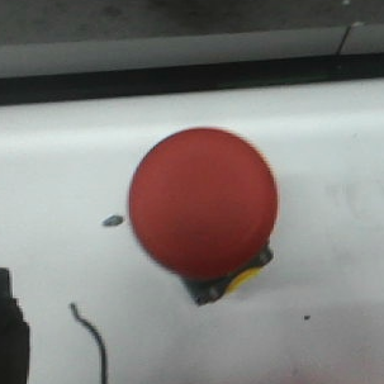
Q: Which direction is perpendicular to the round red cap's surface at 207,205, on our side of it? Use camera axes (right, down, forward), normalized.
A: [-0.03, -0.29, -0.96]
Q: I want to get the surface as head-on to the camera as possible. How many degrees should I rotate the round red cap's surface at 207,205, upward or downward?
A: turn it 15° downward
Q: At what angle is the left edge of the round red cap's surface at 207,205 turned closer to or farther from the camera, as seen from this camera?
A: 1° farther from the camera
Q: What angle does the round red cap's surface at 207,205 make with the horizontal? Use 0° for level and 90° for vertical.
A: 1°
